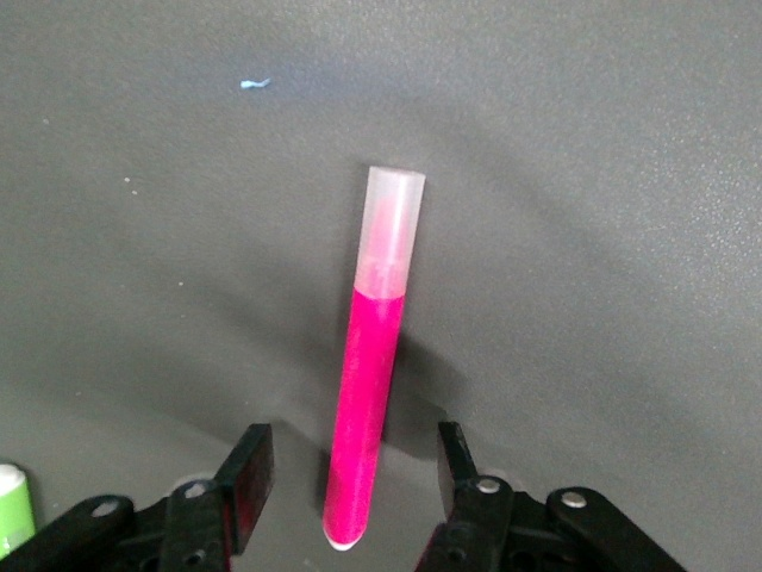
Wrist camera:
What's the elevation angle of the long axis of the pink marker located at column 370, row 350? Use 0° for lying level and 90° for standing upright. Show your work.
Ends: lower column 341, row 550; upper column 396, row 169
Axis, upper to lower (right, down, forward): [-0.14, 0.95, 0.28]
Up: [-0.09, 0.30, -0.95]
Result: 2°

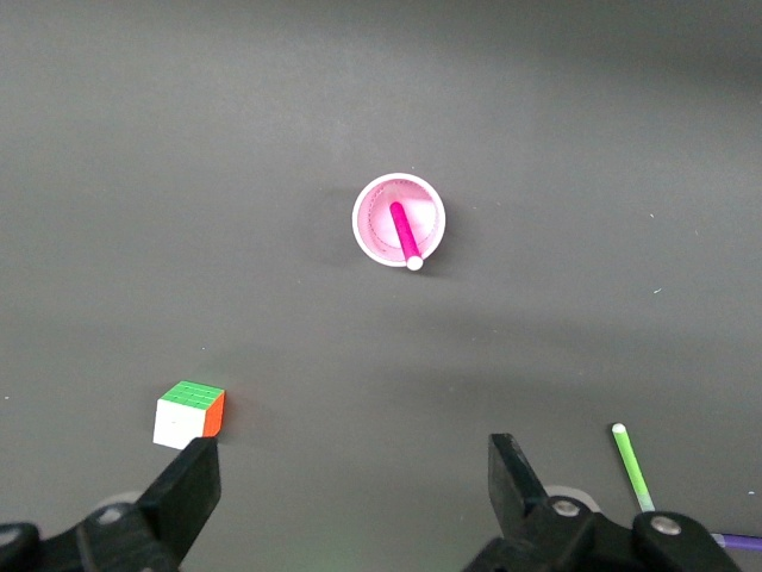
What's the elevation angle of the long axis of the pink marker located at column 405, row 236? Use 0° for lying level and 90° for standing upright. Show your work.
Ends: lower column 417, row 270; upper column 394, row 201
Axis, upper to lower (right, down, forward): [0.18, 0.71, -0.68]
Up: [-0.09, 0.19, -0.98]
Result: 52°

